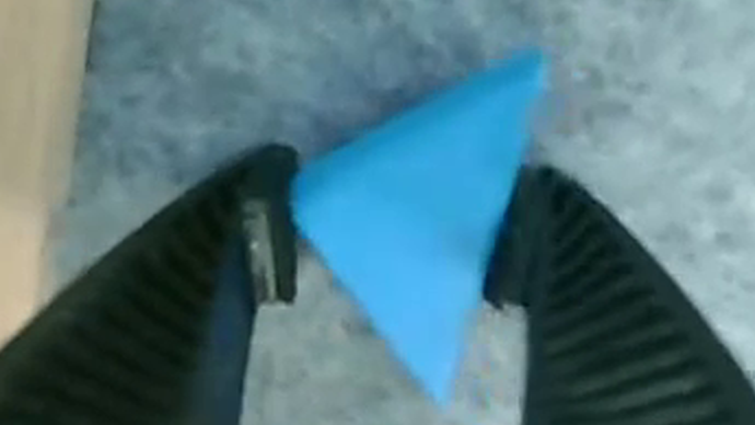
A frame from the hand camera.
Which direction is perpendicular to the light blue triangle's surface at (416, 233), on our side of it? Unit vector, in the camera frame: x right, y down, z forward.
(0.03, 0.45, -0.89)
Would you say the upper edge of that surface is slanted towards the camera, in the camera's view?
Yes.
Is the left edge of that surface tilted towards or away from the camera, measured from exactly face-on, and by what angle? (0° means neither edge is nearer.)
4 degrees towards the camera.
